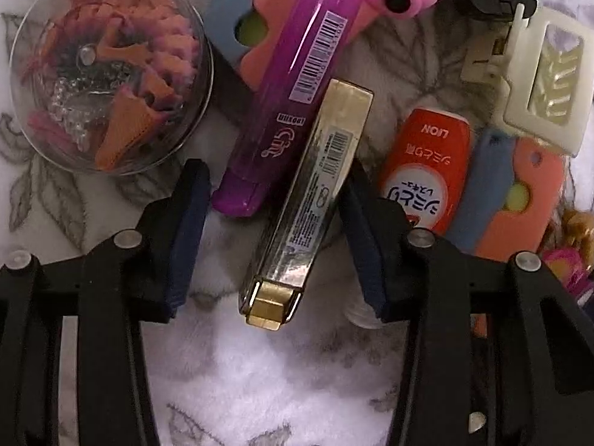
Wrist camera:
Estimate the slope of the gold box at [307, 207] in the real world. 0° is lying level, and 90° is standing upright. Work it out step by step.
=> Ends: lower [257, 328]; upper [352, 83]
Axis, upper to lower (right, down, forward): [-0.35, 0.93, 0.13]
Up: [0.05, 0.19, -0.98]
Result: 2°
